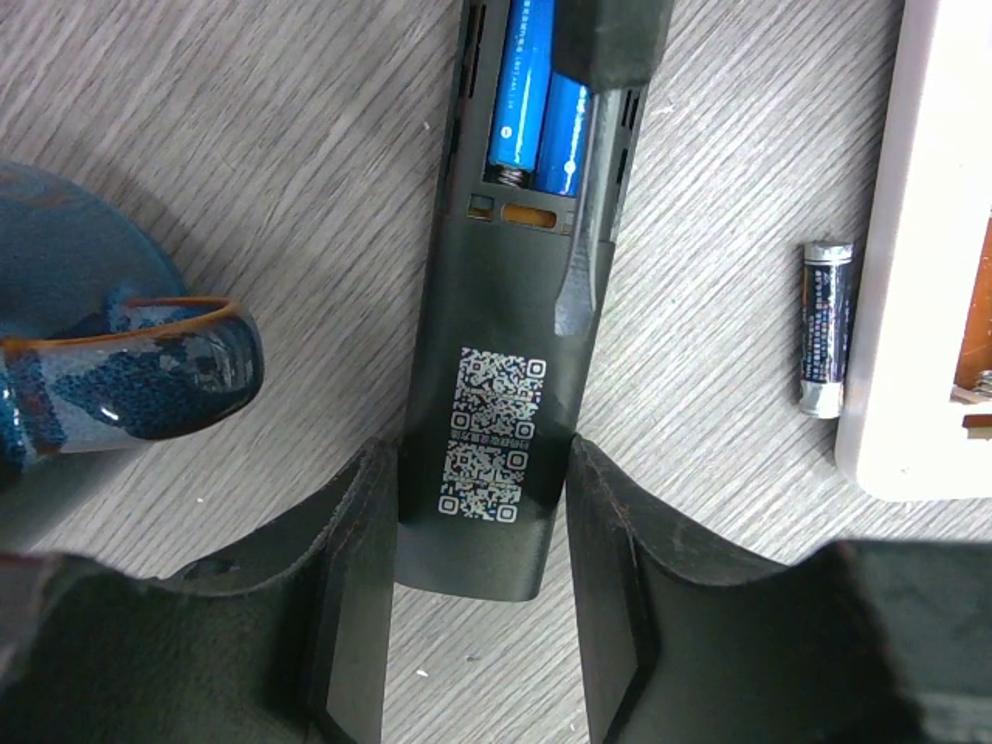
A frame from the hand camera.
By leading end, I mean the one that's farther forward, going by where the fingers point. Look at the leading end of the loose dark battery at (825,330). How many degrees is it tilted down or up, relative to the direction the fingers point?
58° up.

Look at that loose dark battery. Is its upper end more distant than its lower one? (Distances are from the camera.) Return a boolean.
False

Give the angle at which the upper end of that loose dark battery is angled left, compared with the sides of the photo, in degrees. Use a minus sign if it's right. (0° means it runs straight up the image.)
-3

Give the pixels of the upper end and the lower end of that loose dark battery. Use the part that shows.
(830,240) and (819,419)

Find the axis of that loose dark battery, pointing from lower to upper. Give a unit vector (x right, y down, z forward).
x=-0.11, y=-0.95, z=-0.30

